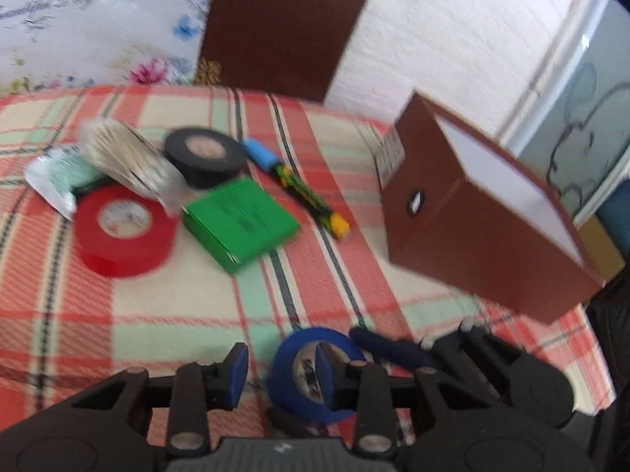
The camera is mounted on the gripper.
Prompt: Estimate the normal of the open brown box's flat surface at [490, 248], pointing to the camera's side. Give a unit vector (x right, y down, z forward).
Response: x=-0.09, y=0.72, z=-0.69

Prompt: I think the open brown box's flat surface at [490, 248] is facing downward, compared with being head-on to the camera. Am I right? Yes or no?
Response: Yes

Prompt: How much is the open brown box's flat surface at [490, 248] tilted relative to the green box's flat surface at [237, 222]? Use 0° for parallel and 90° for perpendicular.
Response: 89°

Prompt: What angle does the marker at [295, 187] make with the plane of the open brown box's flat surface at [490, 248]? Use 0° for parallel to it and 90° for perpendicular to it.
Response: 39°

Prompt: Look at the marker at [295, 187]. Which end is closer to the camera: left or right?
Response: The right end

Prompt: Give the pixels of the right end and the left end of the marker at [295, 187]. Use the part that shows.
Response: [345, 236] and [243, 140]

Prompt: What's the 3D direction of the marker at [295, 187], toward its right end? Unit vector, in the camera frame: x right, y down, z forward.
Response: x=0.67, y=0.69, z=-0.29

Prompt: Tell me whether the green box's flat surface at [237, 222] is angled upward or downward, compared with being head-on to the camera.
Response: Upward

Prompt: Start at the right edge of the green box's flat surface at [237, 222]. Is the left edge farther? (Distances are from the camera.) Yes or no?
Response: No

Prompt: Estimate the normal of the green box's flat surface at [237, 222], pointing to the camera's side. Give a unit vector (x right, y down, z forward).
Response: x=0.37, y=-0.63, z=-0.68

